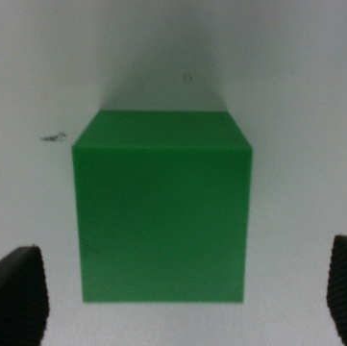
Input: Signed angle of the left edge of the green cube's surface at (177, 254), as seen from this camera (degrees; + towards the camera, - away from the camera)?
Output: 5
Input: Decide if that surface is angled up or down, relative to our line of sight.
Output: Down.
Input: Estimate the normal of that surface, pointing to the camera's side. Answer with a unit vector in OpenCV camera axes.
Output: [0.07, 0.28, -0.96]
